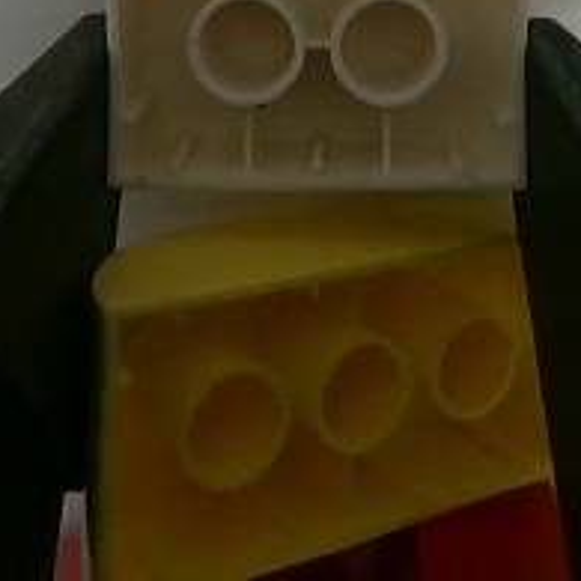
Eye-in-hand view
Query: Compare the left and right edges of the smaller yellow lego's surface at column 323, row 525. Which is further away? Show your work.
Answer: Normal (right, down, forward): x=0.33, y=0.15, z=-0.93
Result: Right.
